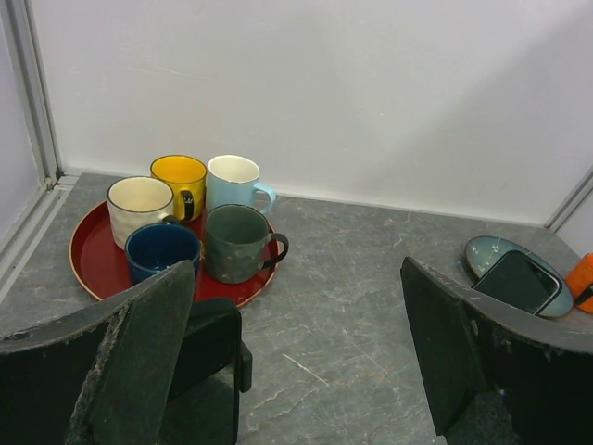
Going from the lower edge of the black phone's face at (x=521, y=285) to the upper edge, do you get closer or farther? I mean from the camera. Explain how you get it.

Normal (right, down, forward): [-0.49, -0.30, -0.82]
Result: farther

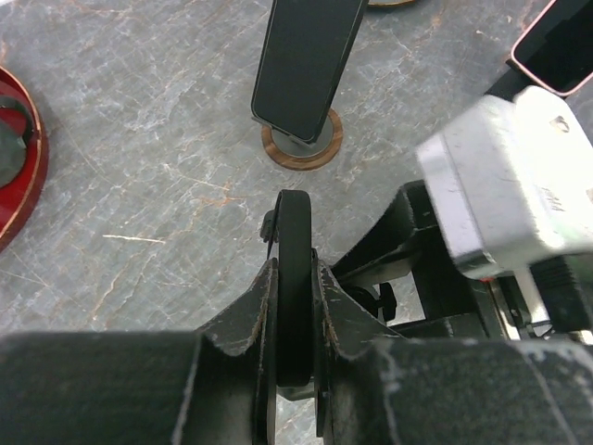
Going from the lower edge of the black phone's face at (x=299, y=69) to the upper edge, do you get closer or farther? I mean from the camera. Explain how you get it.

Normal (right, down, forward): [-0.41, 0.49, -0.77]
Result: closer

